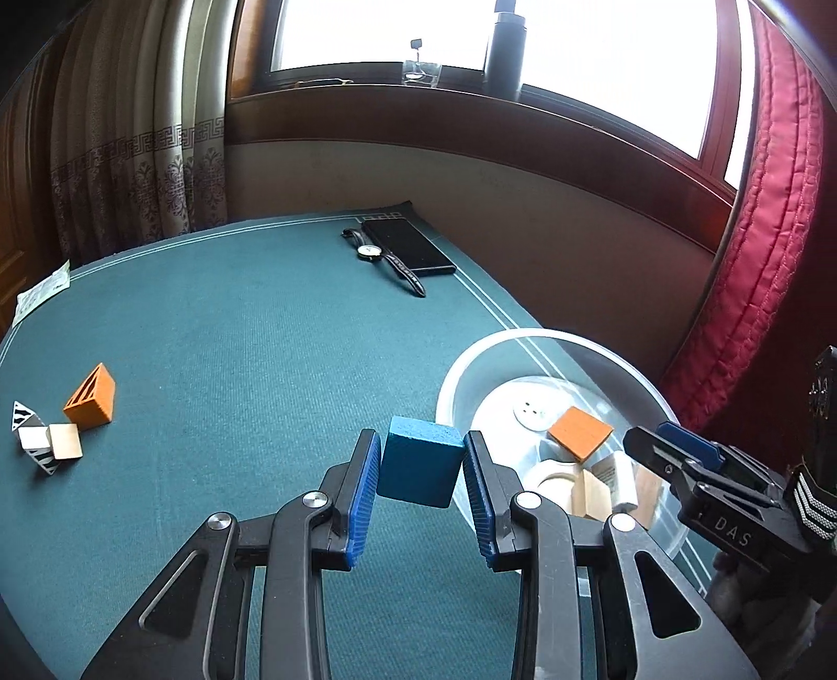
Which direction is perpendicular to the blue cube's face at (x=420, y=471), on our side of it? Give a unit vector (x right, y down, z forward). [-0.07, 0.16, -0.98]
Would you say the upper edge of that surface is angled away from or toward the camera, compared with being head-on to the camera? Toward the camera.
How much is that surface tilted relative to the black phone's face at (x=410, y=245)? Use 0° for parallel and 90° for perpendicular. 60 degrees.
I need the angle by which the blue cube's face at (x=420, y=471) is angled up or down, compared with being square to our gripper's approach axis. 4 degrees up.
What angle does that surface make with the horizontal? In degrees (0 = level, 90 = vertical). 59 degrees.
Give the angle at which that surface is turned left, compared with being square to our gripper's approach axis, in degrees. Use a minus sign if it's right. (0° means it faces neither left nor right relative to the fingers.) 5
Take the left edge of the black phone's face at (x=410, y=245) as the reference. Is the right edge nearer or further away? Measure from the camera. Further away.
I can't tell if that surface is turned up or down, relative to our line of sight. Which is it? Up.
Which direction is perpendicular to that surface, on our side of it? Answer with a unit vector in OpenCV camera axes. [0.17, -0.74, -0.65]
